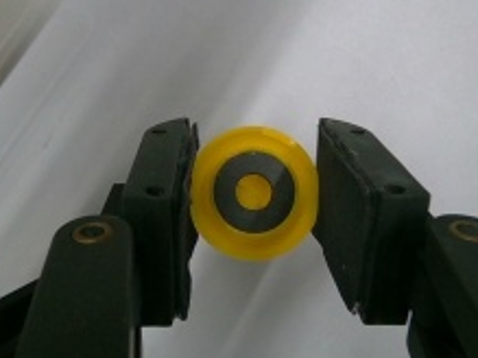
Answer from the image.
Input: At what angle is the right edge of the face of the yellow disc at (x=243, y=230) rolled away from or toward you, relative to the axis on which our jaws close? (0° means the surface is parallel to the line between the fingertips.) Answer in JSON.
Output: {"direction": "toward", "degrees": 2}
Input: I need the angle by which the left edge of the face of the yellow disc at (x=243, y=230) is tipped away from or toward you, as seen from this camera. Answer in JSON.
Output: {"direction": "none", "degrees": 0}
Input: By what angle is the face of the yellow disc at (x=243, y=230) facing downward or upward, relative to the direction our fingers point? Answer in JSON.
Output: {"direction": "up", "degrees": 17}
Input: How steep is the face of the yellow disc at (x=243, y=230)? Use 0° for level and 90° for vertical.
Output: 13 degrees
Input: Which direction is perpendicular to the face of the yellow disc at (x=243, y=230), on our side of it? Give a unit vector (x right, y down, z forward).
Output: [0.00, 0.05, -1.00]
